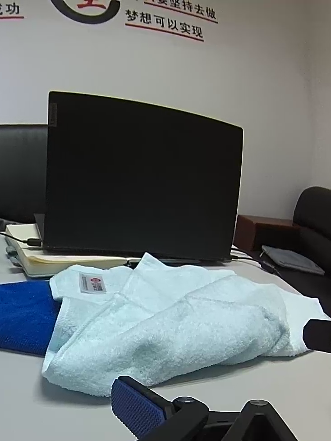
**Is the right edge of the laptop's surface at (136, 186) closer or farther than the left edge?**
farther

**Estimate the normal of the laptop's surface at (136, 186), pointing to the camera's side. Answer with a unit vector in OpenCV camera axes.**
x=0.43, y=0.20, z=-0.88

